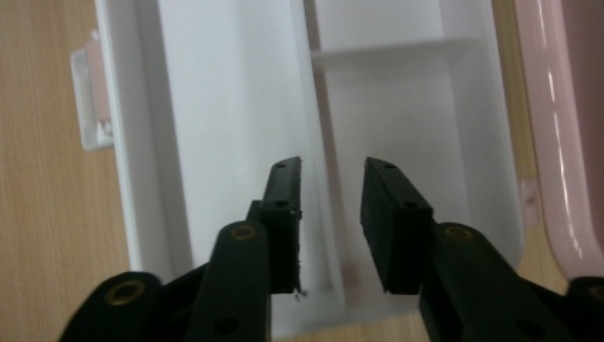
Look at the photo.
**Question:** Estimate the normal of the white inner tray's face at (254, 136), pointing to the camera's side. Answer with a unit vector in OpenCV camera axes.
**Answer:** x=0.05, y=0.01, z=-1.00

